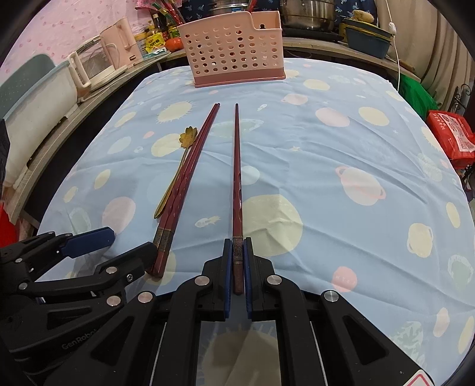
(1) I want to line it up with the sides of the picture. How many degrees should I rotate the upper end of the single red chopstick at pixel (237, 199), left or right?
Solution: turn it 1 deg right
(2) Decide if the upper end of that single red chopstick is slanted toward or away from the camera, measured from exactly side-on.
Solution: away from the camera
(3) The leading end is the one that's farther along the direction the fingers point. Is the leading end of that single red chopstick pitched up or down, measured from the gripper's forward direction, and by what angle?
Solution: 39 deg up
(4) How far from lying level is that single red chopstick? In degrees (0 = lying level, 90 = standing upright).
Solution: 3 deg
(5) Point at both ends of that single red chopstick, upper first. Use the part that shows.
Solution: (236, 103) and (238, 295)
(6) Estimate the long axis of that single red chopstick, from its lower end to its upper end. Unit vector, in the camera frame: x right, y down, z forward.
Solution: x=-0.01, y=-0.79, z=0.62
